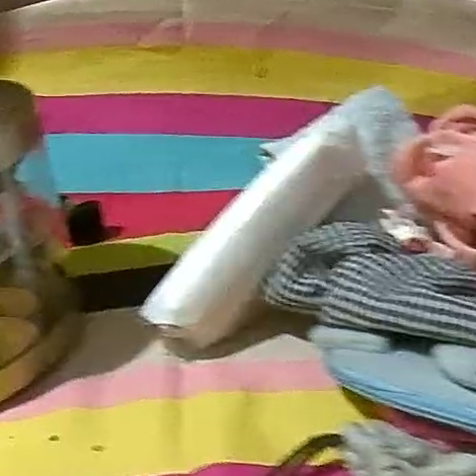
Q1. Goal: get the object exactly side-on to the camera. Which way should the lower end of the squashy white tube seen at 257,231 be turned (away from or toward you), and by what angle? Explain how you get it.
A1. Ends: lower 168,339; upper 352,129
Axis, upper to lower (right, down, forward): [-0.62, 0.77, -0.12]
Result: turn it away from me by 9°

